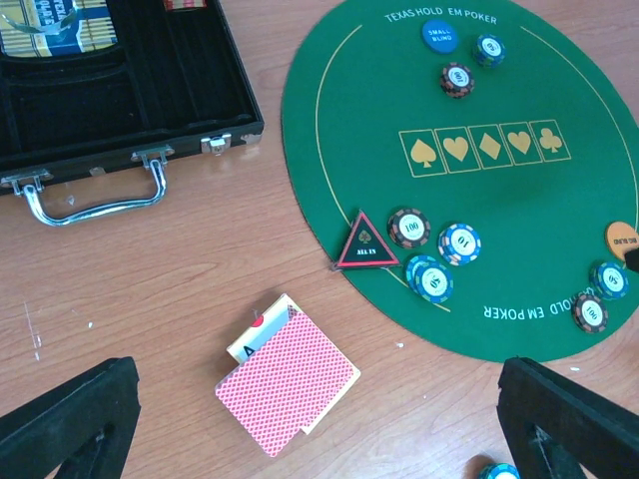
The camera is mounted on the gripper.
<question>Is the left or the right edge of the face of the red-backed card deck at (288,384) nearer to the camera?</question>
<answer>the left edge</answer>
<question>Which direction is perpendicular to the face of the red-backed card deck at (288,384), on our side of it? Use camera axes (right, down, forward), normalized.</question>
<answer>x=0.25, y=-0.27, z=-0.93</answer>
